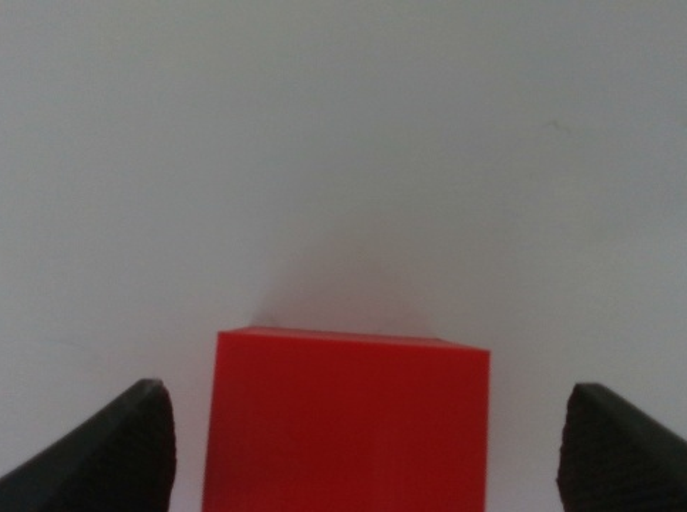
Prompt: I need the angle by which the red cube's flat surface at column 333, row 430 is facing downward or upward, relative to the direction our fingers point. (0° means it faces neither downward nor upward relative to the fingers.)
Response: 25° up.

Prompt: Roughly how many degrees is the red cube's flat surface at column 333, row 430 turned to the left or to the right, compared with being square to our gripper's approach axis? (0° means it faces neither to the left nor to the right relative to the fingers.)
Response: 4° right.

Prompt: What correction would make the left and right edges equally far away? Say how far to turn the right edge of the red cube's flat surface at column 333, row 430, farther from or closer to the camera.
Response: Turn it 4° closer to the camera.

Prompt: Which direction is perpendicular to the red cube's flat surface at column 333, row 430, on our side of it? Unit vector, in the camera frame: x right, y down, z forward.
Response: x=0.08, y=-0.08, z=-0.99

